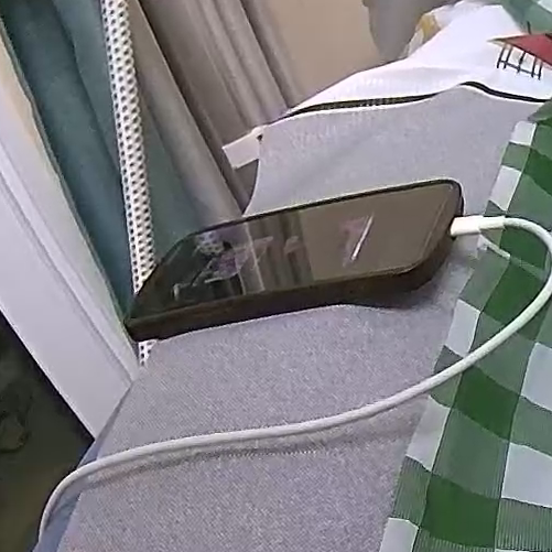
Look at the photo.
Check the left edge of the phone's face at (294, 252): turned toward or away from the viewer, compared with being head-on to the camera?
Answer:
Away
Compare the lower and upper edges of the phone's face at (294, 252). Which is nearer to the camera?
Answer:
Lower
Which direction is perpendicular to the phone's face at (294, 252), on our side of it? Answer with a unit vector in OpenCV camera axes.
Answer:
x=-0.38, y=-0.80, z=-0.46
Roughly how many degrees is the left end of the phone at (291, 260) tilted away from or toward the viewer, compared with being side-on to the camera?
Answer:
Away by 26°
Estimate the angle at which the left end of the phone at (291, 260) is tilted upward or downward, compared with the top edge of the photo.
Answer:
Down by 14°
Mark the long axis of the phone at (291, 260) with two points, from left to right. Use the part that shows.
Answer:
(121, 307) and (466, 224)
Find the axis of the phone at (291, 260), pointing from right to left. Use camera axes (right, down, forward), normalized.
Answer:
x=-0.89, y=0.17, z=0.43
